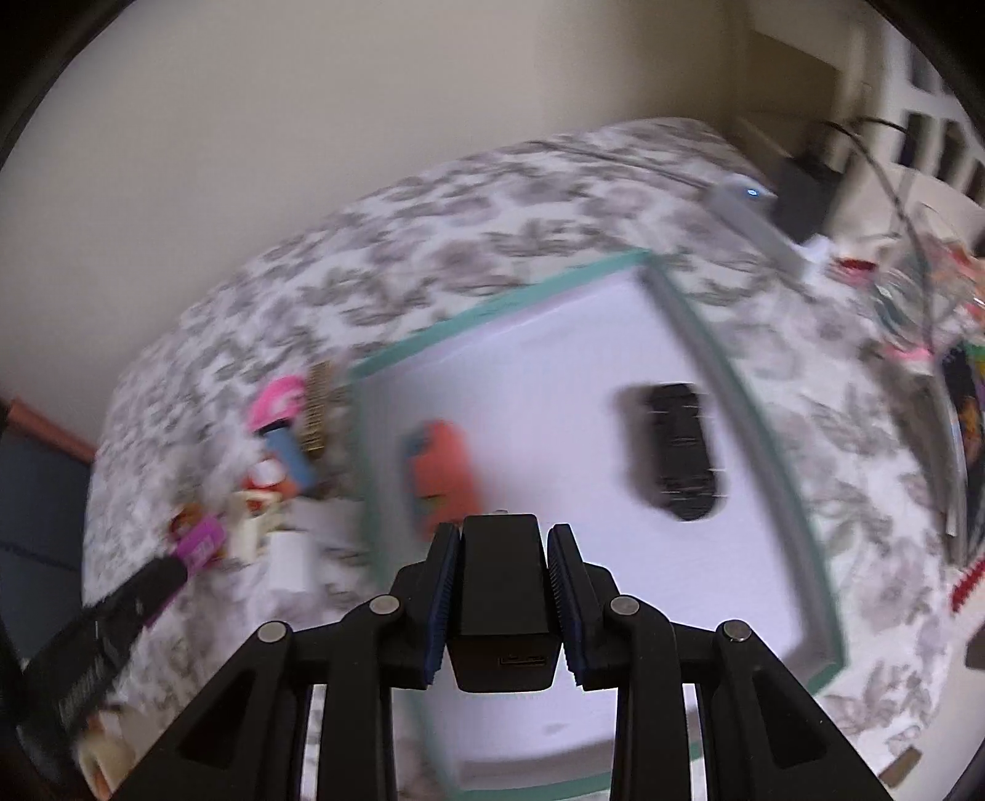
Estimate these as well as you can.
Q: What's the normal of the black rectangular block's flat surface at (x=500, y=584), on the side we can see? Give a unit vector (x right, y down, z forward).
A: (0.01, -0.93, -0.36)
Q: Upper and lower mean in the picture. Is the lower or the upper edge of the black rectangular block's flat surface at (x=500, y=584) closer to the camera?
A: Lower
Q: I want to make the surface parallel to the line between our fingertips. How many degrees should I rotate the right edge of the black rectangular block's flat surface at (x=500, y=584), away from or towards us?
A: Turn it 1 degree towards us
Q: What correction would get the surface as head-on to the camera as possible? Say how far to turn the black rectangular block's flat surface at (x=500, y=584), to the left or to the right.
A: Turn it 2 degrees left
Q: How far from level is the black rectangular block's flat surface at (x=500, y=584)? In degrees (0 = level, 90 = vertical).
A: 46 degrees
